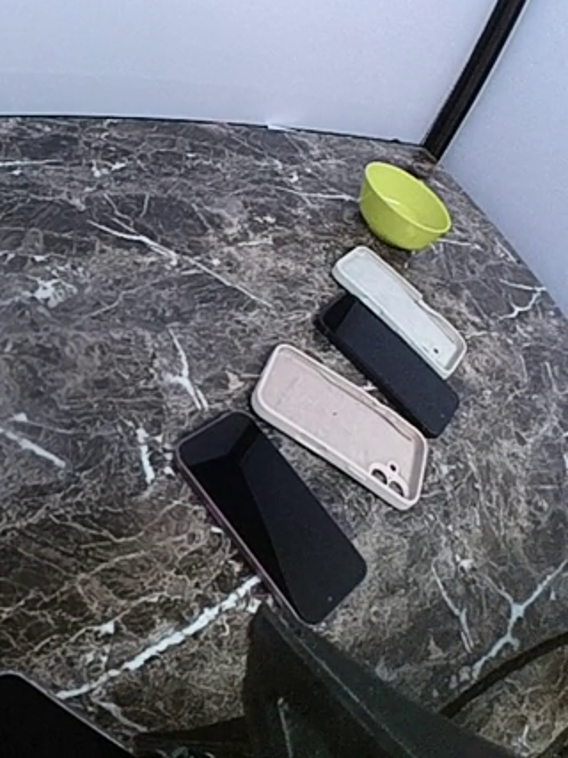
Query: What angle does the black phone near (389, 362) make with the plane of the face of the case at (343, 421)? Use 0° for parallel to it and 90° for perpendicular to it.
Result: 1°
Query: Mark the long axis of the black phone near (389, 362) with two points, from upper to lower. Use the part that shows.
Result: (329, 302) and (447, 425)
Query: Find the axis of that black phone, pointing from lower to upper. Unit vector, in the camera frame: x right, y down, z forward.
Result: (-0.69, -0.70, 0.15)
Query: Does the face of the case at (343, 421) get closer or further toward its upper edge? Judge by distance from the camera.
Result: further
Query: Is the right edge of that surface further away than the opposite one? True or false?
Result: true
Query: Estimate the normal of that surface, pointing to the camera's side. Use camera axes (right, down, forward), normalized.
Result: (0.47, -0.58, -0.67)
